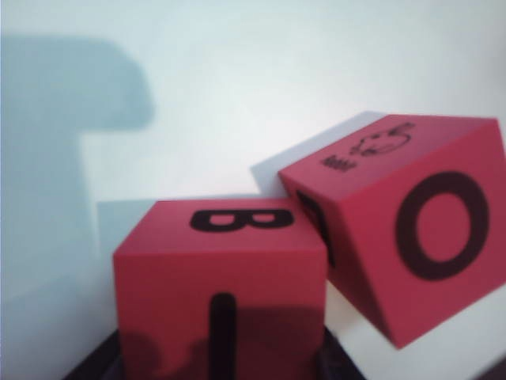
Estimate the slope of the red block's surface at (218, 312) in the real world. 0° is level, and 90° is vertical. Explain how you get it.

Normal (right, down, forward): [0.07, 0.18, -0.98]
Up: [0.22, 0.21, -0.95]
Result: 9 degrees.

